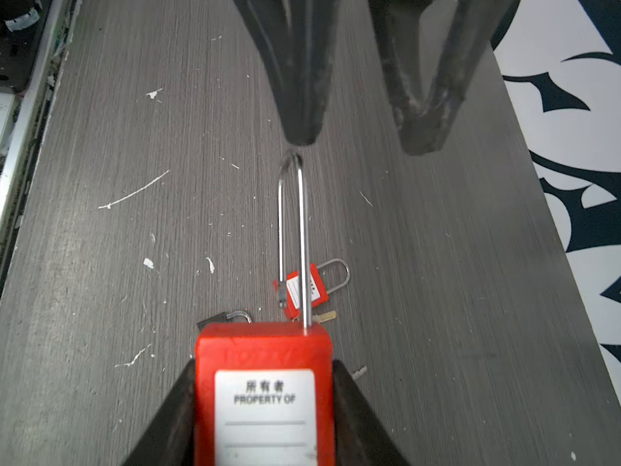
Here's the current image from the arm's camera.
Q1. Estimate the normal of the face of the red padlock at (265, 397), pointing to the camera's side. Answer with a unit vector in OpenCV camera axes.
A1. x=0.17, y=-0.11, z=-0.98

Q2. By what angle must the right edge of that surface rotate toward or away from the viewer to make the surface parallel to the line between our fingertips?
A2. Turn it 1° toward the viewer.

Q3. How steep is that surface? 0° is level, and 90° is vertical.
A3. 17°.

